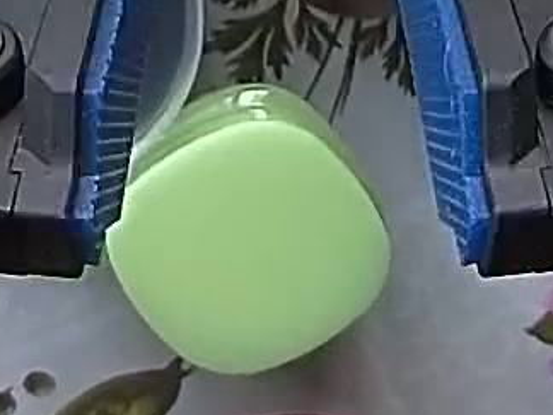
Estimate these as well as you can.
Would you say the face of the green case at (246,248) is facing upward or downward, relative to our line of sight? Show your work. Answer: Normal (right, down, forward): (0.10, 0.20, -0.97)
Result: downward
